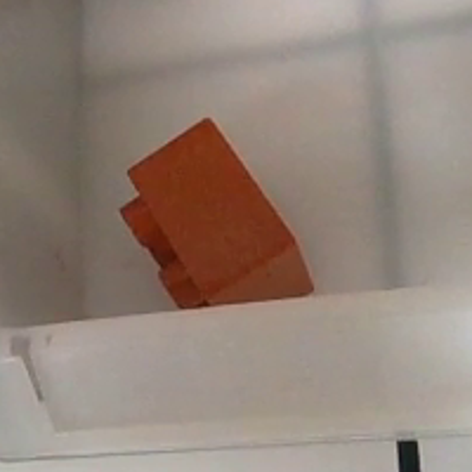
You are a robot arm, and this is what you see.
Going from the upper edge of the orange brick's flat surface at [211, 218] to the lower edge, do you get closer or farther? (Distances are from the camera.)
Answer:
Closer.
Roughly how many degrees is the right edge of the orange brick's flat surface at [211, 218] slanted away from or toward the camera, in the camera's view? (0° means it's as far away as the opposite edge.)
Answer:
13 deg toward the camera.
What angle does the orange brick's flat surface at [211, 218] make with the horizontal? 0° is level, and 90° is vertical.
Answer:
0 deg.
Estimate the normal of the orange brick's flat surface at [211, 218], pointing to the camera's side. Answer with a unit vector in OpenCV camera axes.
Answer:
x=-0.18, y=-0.31, z=-0.93
